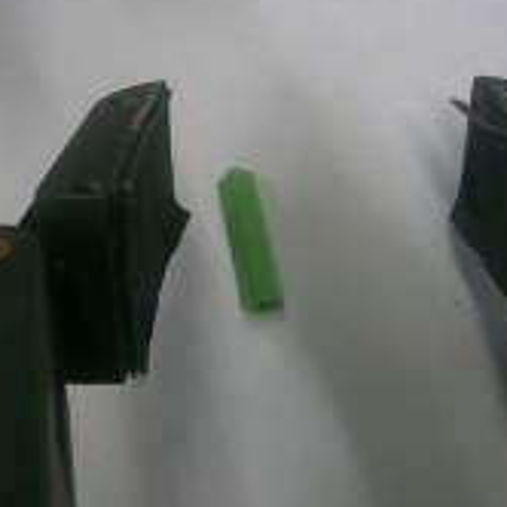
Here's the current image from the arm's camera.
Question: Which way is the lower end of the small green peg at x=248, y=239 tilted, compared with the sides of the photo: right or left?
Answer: Right.

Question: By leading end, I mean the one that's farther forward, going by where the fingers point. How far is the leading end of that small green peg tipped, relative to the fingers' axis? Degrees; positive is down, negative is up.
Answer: -38

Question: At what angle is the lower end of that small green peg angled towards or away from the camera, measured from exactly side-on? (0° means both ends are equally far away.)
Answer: Towards by 26°.

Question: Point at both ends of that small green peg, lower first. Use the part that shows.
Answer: x=265, y=311 and x=232, y=169

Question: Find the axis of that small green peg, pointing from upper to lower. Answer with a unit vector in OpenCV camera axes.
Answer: x=0.21, y=0.89, z=-0.41

